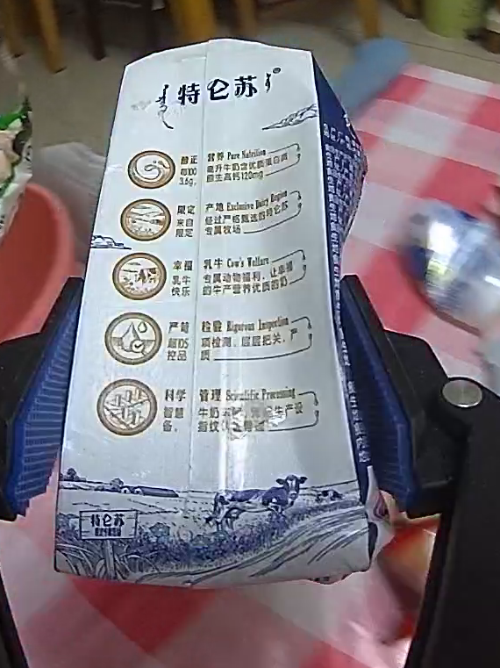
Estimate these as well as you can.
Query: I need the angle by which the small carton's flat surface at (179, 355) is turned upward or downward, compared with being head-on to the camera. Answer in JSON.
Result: {"direction": "up", "degrees": 18}
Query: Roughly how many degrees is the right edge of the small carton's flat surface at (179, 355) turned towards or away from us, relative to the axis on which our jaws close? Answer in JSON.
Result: {"direction": "towards", "degrees": 7}
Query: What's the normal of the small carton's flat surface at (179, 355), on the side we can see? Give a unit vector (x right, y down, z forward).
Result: x=-0.07, y=-0.35, z=-0.94
